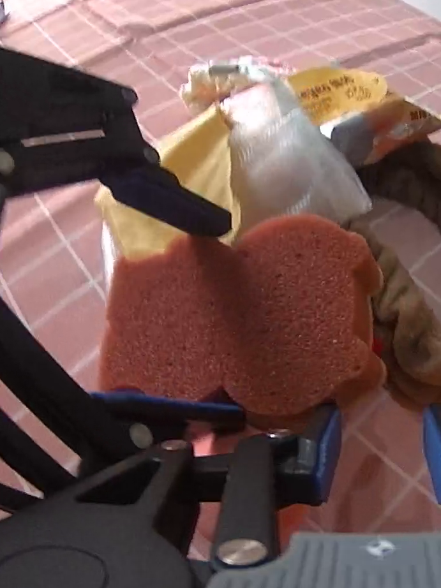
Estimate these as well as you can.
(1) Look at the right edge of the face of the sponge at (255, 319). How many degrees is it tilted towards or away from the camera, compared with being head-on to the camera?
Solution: Towards by 25 deg.
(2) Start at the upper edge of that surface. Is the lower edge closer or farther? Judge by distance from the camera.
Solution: Closer.
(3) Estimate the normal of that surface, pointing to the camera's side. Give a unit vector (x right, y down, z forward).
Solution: [-0.46, -0.38, -0.81]
